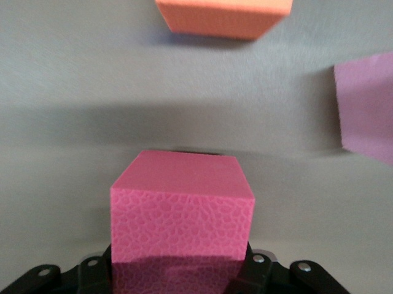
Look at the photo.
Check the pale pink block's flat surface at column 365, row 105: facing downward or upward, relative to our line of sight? down
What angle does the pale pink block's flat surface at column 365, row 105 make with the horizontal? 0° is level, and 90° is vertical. 88°
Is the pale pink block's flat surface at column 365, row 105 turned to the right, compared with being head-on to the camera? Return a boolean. false
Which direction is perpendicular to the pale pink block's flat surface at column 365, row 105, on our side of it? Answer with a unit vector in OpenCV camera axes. [-0.98, 0.18, 0.11]
